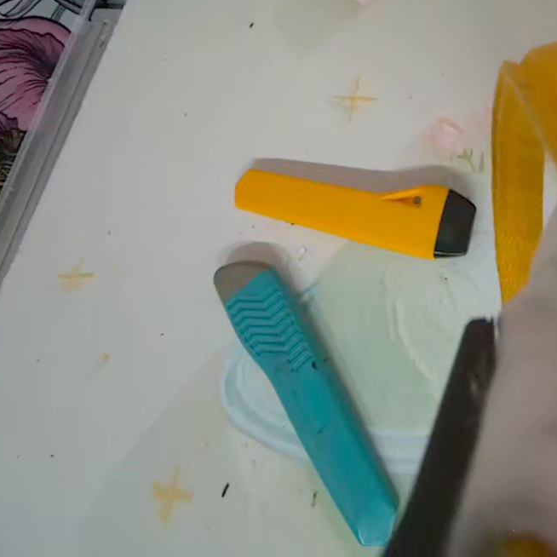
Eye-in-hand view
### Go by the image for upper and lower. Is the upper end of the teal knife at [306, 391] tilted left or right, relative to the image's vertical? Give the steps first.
Ends: upper [235, 257]; lower [386, 541]
Result: Left.

